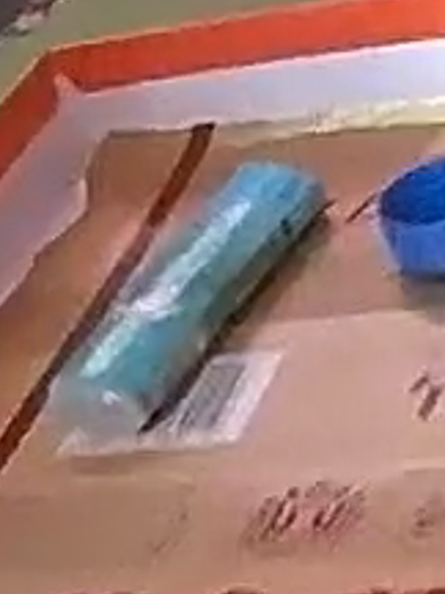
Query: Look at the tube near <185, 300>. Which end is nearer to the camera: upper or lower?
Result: lower
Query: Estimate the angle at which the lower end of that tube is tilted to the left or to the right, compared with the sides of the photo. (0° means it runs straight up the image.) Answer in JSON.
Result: {"direction": "left", "degrees": 38}
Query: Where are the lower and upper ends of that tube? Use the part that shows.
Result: <78, 441> and <296, 163>
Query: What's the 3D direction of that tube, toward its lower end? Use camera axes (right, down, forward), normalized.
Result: x=-0.46, y=0.60, z=-0.66
